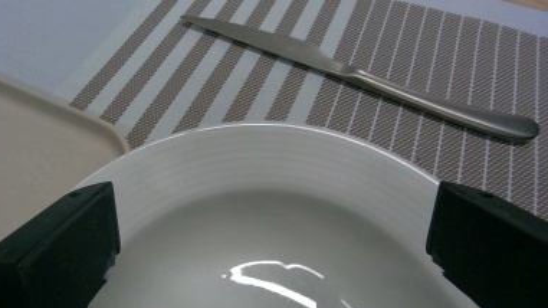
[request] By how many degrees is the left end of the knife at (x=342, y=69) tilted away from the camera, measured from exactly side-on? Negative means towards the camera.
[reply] 6
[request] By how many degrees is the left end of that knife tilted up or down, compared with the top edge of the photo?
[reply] Up by 21°.
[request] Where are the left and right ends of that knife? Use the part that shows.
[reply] (x=183, y=10) and (x=531, y=141)
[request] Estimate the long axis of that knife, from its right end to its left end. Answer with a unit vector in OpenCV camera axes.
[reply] (-0.89, -0.42, 0.17)
